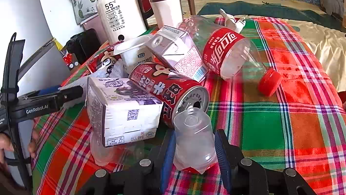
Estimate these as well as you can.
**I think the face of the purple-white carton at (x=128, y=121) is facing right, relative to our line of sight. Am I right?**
Yes.

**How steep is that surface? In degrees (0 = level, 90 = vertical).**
88 degrees.

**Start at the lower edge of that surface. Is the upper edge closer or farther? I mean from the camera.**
Closer.

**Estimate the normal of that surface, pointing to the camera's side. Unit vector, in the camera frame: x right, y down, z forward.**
x=0.62, y=0.38, z=-0.69

